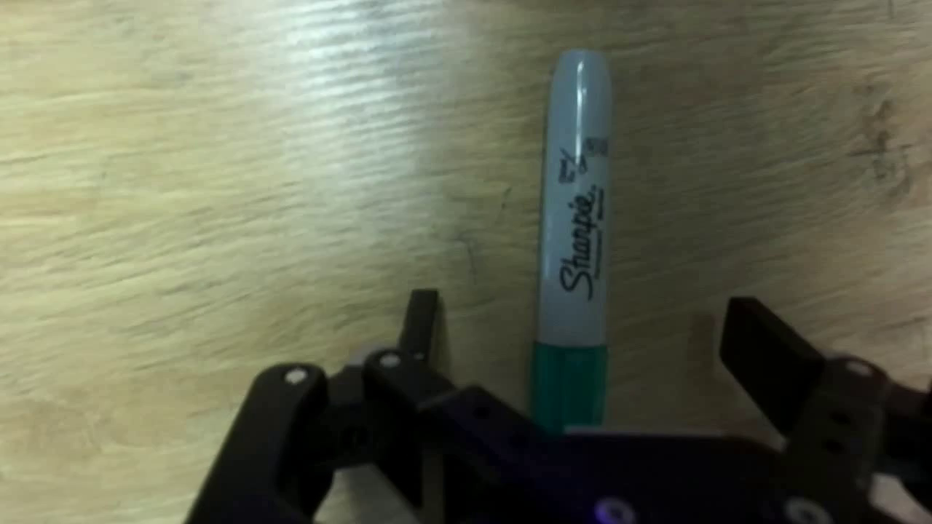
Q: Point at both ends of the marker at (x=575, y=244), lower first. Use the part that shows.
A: (x=567, y=433) and (x=583, y=49)
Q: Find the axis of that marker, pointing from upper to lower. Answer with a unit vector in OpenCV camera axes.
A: x=-0.03, y=1.00, z=0.07
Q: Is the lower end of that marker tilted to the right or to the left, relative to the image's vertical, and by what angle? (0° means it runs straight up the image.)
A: Left by 2 degrees
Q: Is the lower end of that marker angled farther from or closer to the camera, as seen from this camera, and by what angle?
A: Farther by 2 degrees
